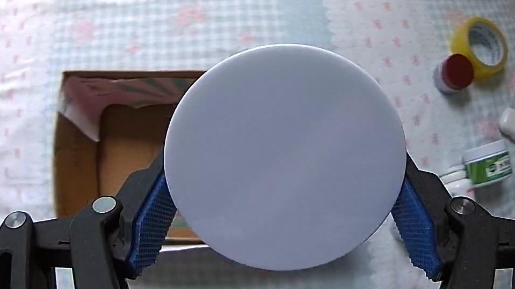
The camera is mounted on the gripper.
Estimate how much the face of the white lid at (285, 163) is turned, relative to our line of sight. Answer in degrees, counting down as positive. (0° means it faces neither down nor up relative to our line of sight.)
7
